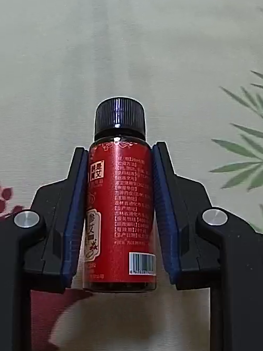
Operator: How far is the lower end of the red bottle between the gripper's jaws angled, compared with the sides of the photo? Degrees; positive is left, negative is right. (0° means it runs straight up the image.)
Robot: -1
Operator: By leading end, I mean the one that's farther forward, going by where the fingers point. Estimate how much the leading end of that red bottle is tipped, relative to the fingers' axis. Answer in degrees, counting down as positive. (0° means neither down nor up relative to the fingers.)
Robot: -35
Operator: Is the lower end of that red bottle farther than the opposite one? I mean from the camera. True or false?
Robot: false
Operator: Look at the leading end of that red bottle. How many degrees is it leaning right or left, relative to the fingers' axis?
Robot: left by 1°
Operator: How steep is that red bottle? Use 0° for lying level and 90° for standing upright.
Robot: 6°
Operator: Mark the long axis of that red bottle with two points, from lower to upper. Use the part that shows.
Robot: [122, 292] and [119, 97]
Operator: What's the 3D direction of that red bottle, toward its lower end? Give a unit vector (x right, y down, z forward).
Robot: x=0.03, y=0.93, z=-0.37
